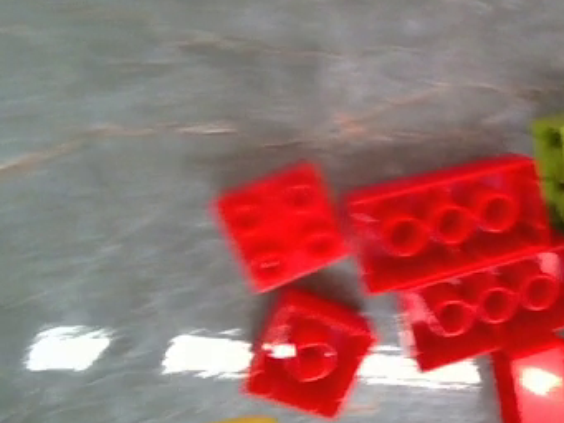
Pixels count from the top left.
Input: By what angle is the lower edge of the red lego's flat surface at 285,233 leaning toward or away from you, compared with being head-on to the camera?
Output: Away from me by 13 degrees.
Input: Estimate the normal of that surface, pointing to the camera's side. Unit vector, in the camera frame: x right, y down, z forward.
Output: [0.02, 0.19, -0.98]
